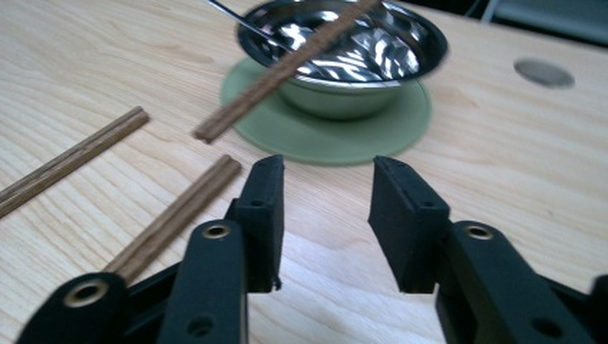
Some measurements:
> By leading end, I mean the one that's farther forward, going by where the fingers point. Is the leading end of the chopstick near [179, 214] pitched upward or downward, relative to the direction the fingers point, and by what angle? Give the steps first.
Ends: upper [233, 159]; lower [114, 278]
Axis, lower to upper (right, down, forward): [0.48, -0.64, 0.60]
Fingers: [-0.01, -0.31, 0.95]
Result: 29 degrees up
